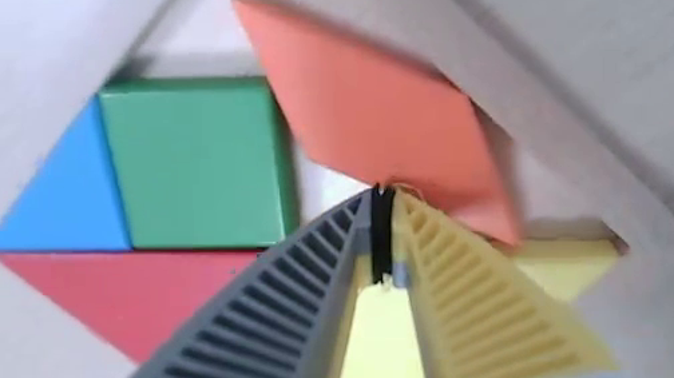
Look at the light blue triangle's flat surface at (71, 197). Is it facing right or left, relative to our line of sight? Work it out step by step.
Normal (right, down, forward): [-0.21, 0.41, -0.88]
Result: Left
